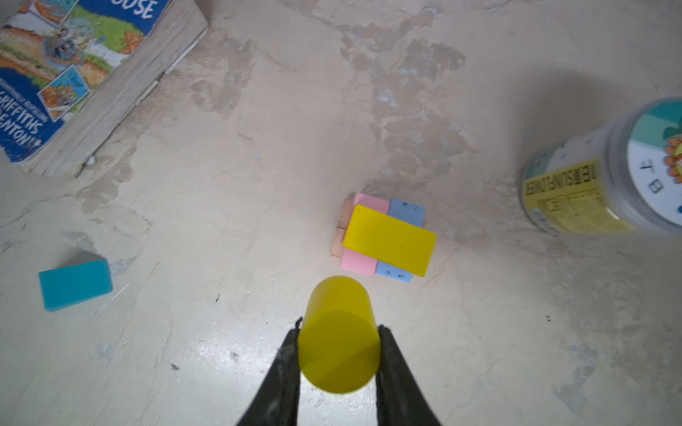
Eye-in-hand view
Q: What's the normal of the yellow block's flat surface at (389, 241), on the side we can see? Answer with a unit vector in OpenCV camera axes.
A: [0.05, -0.10, -0.99]
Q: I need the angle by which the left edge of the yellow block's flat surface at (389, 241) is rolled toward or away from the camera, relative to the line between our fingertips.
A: 1 degree toward
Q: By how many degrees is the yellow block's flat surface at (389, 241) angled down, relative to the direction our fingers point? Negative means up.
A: -33
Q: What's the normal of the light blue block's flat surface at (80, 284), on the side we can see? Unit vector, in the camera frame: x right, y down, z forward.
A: [0.71, -0.29, -0.64]
